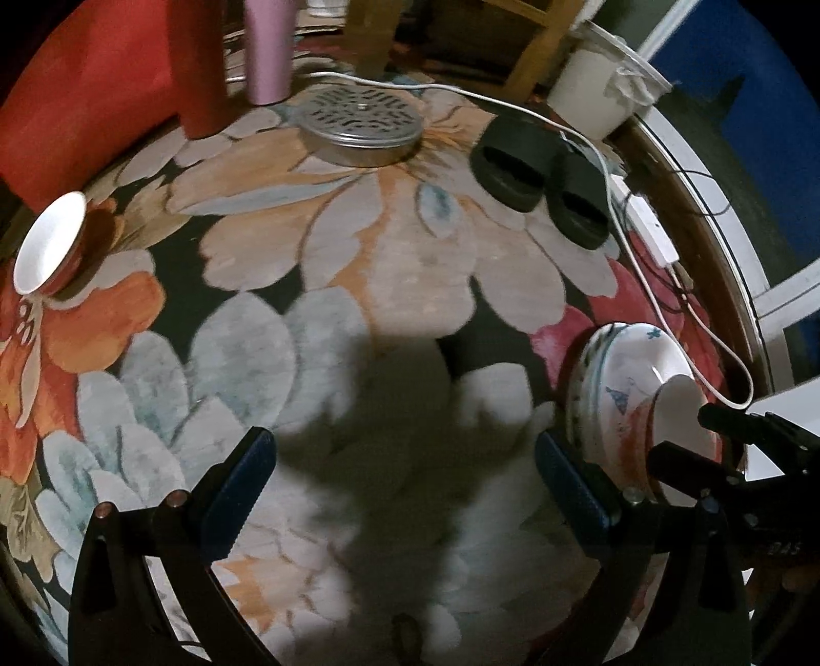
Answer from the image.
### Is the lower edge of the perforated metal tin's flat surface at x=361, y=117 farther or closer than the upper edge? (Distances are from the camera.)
closer

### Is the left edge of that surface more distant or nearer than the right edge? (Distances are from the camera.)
nearer

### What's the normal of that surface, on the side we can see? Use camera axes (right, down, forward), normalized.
[0.26, -0.36, -0.90]

